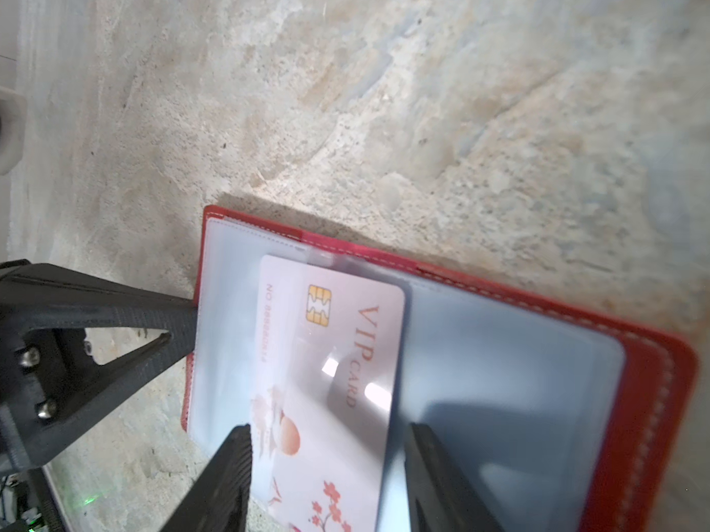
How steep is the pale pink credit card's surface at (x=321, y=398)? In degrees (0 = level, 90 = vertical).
1°
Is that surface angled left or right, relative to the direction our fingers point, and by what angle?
41° left
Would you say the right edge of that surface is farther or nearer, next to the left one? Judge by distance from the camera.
nearer
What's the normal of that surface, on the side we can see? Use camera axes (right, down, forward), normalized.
x=-0.55, y=0.05, z=-0.84
